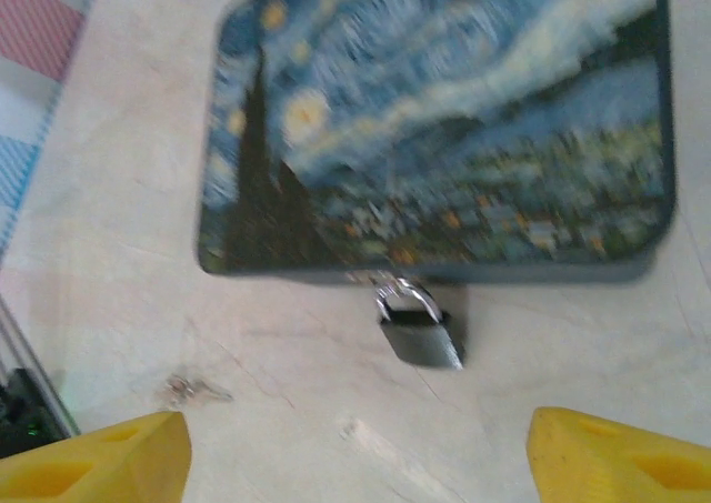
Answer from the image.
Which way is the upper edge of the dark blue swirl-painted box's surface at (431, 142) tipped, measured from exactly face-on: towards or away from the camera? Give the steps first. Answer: Normal (right, down, forward): [-0.55, -0.16, -0.82]
Result: Away.
